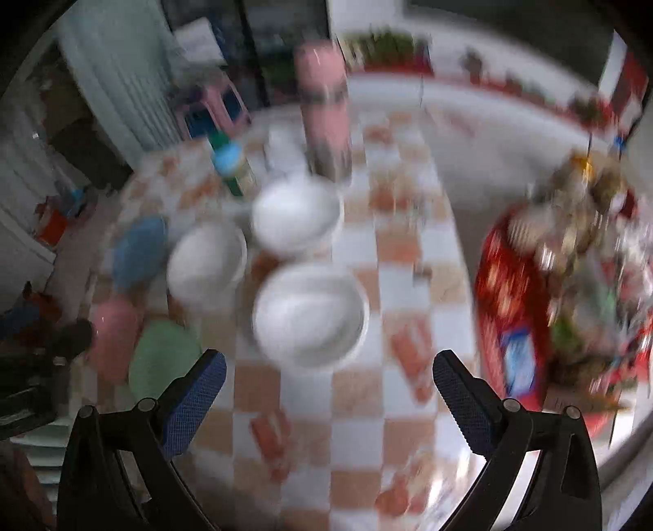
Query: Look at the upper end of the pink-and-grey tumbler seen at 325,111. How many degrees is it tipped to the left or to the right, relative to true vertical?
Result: right by 2 degrees
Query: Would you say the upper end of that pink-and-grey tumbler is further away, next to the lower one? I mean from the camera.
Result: no
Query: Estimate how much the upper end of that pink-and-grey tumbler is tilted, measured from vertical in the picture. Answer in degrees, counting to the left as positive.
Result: 4
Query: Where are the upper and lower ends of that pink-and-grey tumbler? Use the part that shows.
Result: 320,40 and 329,183
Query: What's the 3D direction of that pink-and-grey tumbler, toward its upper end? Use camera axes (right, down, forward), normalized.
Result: (-0.05, -0.47, -0.88)
